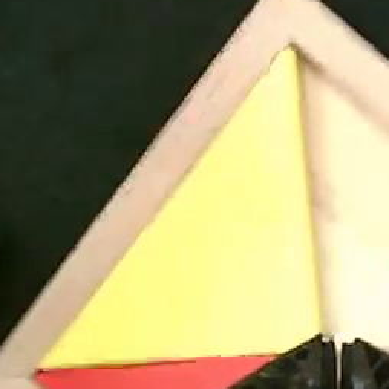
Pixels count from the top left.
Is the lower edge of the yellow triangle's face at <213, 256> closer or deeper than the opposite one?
deeper

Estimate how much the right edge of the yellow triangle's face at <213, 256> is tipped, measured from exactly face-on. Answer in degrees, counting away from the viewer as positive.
-16

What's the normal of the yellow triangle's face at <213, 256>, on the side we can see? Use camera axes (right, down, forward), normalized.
(-0.30, 0.08, -0.95)

